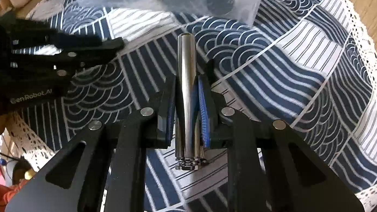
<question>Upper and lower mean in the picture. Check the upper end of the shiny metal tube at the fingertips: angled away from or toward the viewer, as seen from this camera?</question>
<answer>Away from the viewer</answer>
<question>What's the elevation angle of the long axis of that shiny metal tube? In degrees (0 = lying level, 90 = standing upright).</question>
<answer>11 degrees</answer>
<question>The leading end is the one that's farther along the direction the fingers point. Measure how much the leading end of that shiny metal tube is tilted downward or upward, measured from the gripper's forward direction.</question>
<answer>Upward by 45 degrees</answer>
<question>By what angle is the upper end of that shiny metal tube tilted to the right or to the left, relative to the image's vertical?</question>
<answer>To the left by 1 degree</answer>
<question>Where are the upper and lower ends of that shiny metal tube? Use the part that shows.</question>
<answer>x=187, y=33 and x=188, y=170</answer>
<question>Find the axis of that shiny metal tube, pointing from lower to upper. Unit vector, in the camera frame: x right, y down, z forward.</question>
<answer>(-0.01, -0.99, 0.12)</answer>
